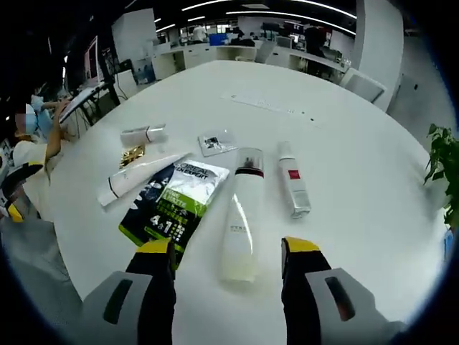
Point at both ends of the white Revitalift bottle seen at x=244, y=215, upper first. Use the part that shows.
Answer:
x=251, y=148 and x=234, y=280
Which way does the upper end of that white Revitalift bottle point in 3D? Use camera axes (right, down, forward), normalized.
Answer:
(0.15, -0.78, 0.60)
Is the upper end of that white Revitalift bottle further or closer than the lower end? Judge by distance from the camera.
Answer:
further
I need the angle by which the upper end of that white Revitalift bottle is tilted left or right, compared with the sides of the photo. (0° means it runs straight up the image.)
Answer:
right by 7 deg
